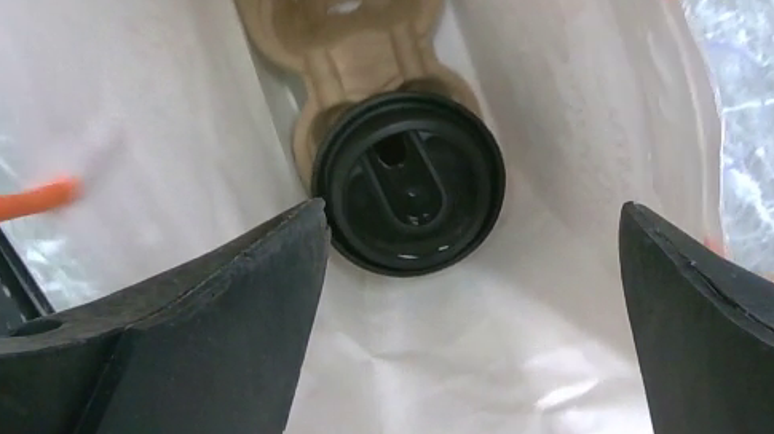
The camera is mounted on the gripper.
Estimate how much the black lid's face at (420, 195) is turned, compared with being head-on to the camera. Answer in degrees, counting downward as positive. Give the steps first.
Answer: Normal (right, down, forward): (-0.02, 0.33, -0.94)
Result: 17
